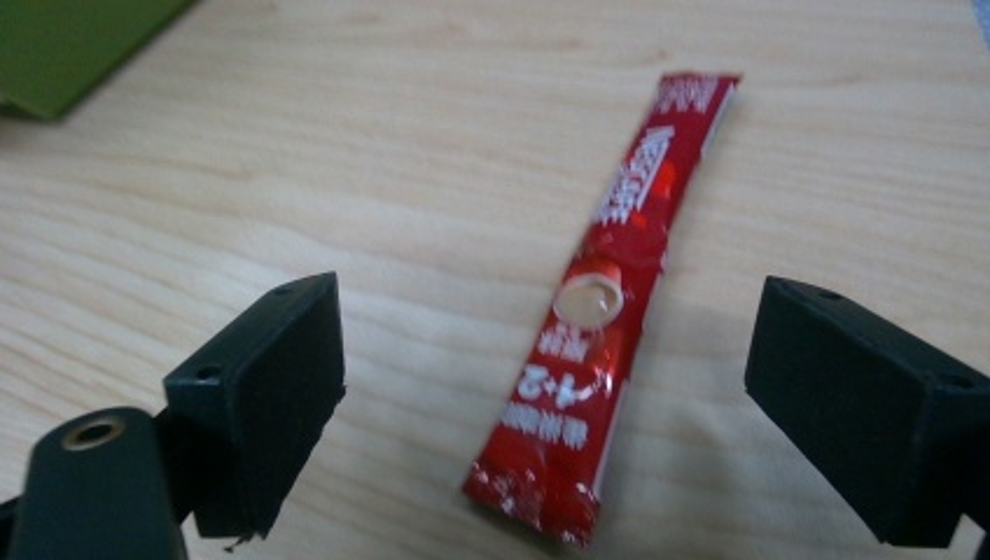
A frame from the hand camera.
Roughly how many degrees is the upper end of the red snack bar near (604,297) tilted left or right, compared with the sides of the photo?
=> 21° right.
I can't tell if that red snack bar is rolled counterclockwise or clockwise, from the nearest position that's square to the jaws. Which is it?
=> Clockwise.
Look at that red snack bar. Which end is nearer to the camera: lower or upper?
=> Lower.
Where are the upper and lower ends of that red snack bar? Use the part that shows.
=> (692,66) and (518,520)
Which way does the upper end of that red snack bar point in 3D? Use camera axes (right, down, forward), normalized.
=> [0.41, -0.79, 0.46]
